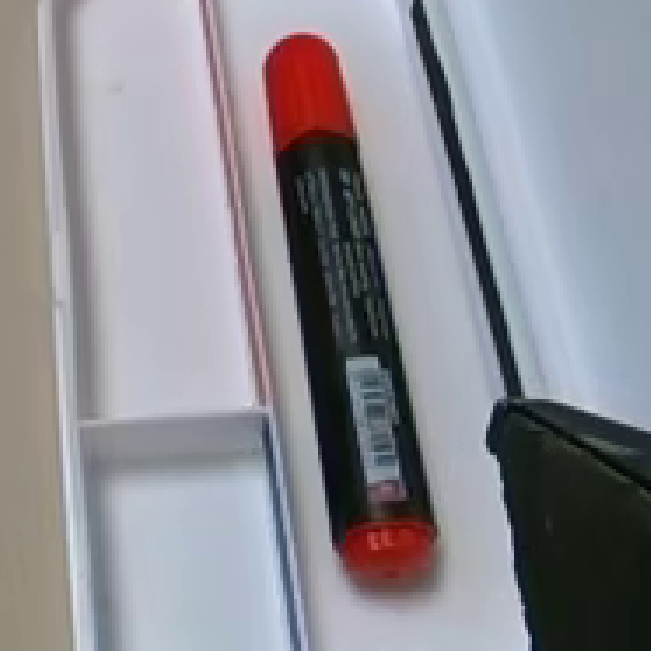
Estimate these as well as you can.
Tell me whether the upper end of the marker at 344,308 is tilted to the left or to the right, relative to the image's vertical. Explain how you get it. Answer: Ends: upper 295,35; lower 391,581
Result: to the left
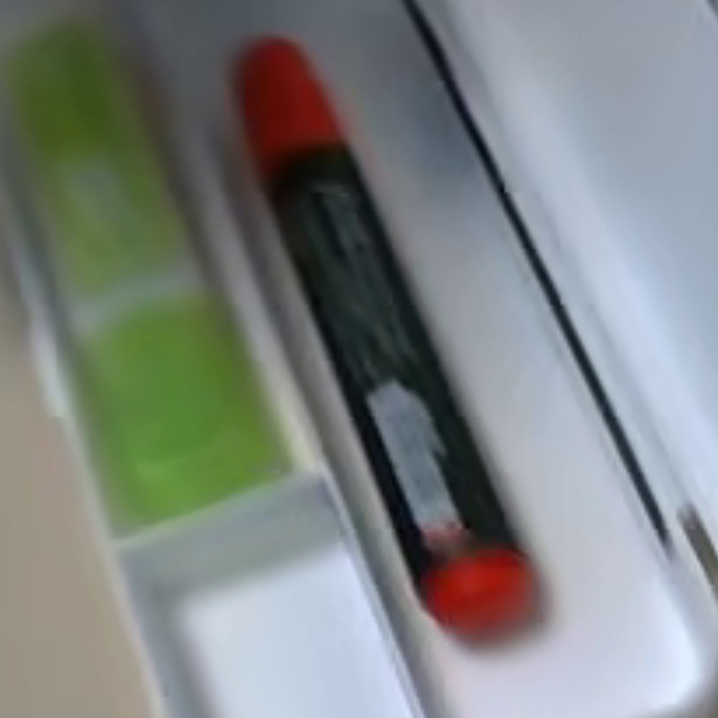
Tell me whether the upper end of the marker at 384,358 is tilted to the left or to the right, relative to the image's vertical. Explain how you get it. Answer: Ends: upper 259,42; lower 495,636
Result: to the left
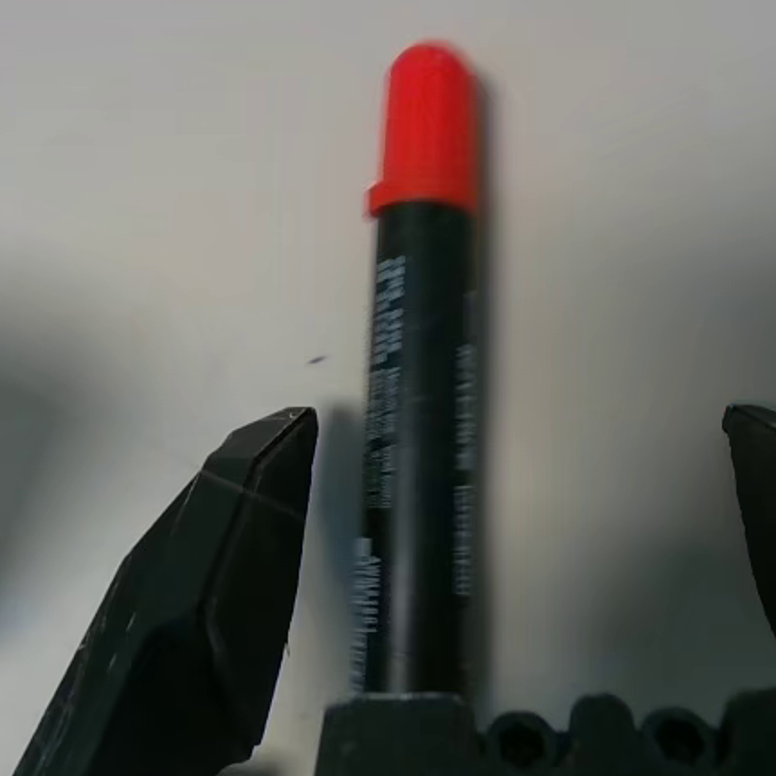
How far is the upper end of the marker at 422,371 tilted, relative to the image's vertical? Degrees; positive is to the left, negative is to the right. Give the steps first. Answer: Ends: upper 437,44; lower 408,691
Result: -3
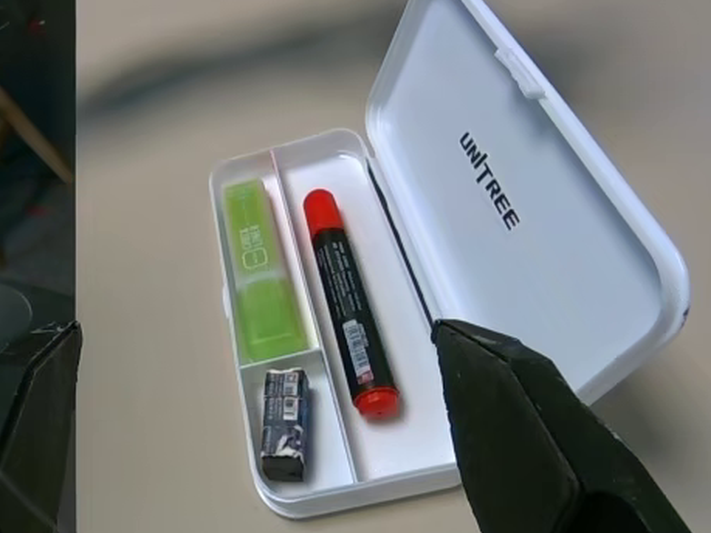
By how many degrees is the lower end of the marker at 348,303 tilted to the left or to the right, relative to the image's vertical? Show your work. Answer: Ends: lower 380,418; upper 315,190
Result: to the right by 16°
